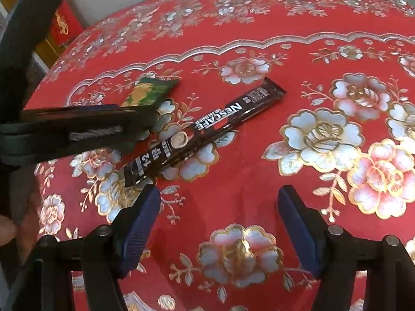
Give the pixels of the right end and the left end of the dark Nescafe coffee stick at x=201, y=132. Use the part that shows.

x=281, y=85 and x=122, y=179

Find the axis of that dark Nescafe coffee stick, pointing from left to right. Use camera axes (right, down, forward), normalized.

[0.86, -0.51, -0.02]

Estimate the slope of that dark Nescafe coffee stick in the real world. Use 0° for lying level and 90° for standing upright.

0 degrees

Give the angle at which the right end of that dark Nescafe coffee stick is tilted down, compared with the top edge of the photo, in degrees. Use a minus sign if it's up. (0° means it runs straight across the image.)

-31

